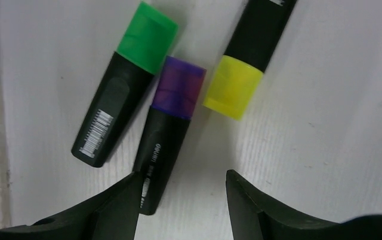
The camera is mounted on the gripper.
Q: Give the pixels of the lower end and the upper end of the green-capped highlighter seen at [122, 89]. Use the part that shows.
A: [85, 163] and [161, 13]
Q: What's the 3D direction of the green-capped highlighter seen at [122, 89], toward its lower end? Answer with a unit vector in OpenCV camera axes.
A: x=-0.51, y=0.84, z=0.15
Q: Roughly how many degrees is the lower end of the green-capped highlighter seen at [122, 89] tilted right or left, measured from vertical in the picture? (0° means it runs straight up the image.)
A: Left by 27 degrees.
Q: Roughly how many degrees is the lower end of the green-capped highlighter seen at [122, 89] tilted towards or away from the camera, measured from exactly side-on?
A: Away from the camera by 12 degrees.
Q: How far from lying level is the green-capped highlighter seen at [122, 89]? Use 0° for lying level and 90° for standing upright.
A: 2 degrees.
